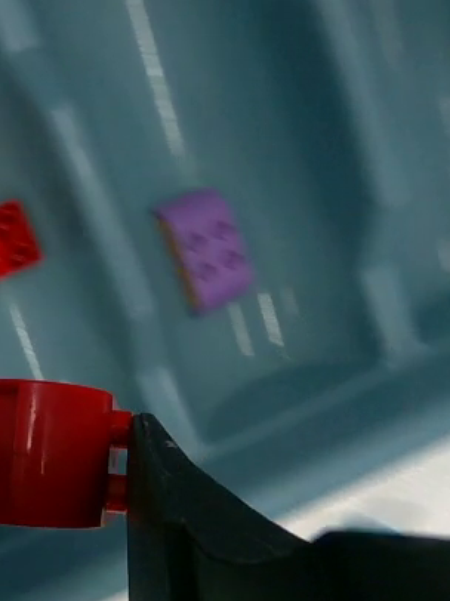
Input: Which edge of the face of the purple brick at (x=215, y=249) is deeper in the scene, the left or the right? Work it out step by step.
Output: Normal (right, down, forward): (0.45, 0.09, -0.89)
Result: The right edge
